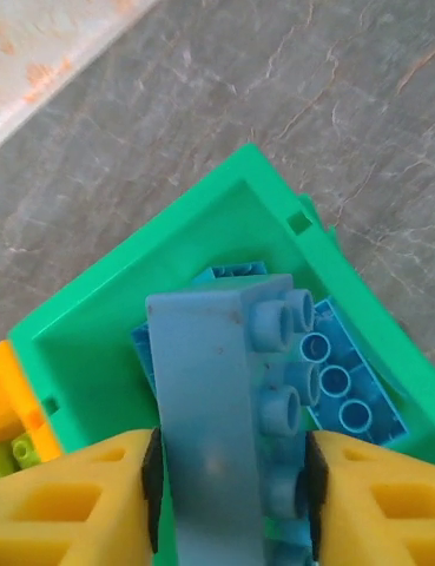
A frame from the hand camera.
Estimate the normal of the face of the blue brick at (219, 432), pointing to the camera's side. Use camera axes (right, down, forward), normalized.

(-0.30, 0.16, -0.94)

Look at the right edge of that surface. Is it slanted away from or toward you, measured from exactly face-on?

toward

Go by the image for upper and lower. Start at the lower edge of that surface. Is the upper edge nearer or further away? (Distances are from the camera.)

nearer

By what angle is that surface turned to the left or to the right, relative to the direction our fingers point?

16° left

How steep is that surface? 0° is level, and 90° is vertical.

17°

